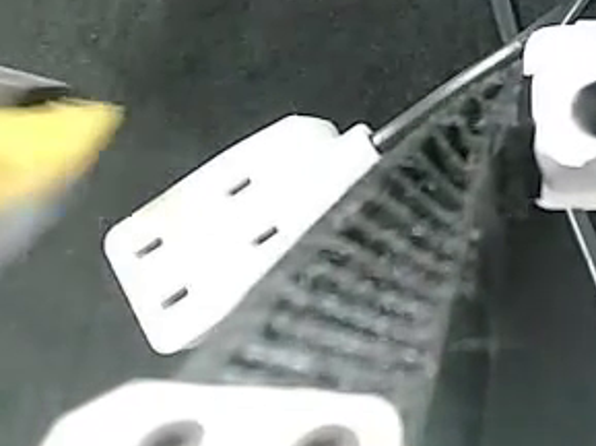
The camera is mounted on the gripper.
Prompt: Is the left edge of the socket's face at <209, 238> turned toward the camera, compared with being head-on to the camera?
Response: nope

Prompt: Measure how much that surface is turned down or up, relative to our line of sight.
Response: 3 degrees up

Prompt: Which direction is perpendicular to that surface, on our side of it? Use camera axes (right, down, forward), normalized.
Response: x=-0.51, y=-0.05, z=-0.86

